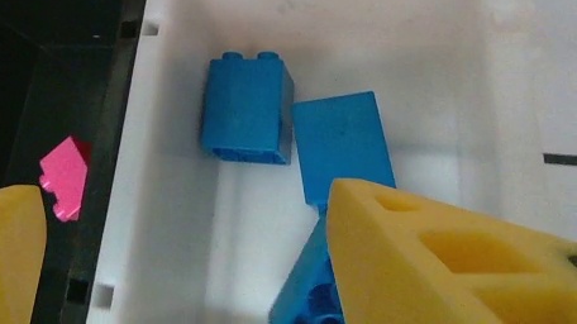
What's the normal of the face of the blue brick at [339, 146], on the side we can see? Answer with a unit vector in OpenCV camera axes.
(-0.17, -0.16, -0.97)
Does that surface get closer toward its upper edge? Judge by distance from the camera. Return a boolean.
False
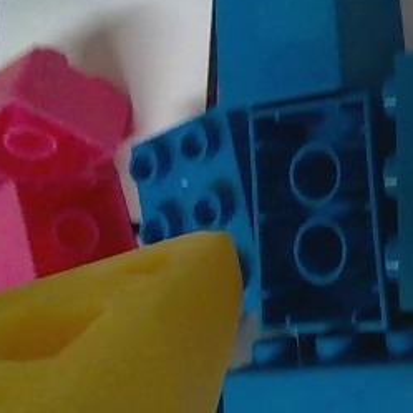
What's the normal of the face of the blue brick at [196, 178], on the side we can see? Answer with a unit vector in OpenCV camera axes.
(-0.66, 0.05, -0.75)
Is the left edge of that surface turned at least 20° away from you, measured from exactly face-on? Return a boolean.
True
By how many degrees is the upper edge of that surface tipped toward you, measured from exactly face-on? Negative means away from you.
1
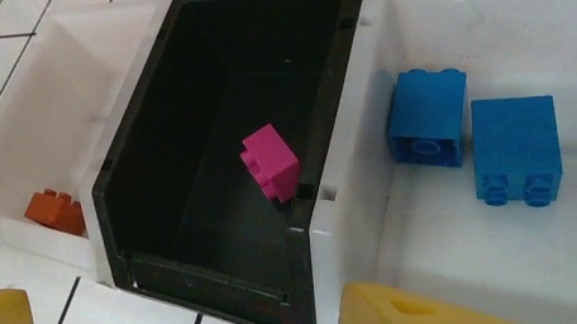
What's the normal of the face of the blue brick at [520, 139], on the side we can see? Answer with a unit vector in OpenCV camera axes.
(-0.30, -0.42, -0.85)
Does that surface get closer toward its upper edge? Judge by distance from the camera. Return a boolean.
False
